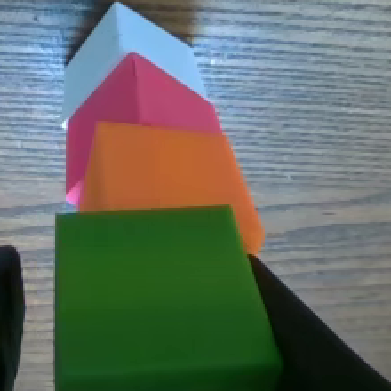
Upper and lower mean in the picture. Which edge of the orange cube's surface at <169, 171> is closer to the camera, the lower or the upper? lower
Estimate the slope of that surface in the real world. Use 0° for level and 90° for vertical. 87°
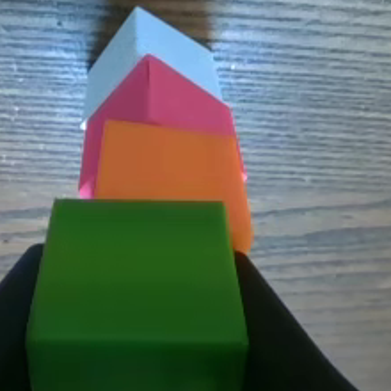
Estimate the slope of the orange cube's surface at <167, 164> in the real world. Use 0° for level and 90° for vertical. 81°
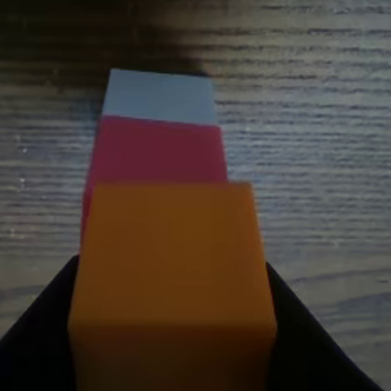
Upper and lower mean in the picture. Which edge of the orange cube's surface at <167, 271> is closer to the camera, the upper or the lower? lower
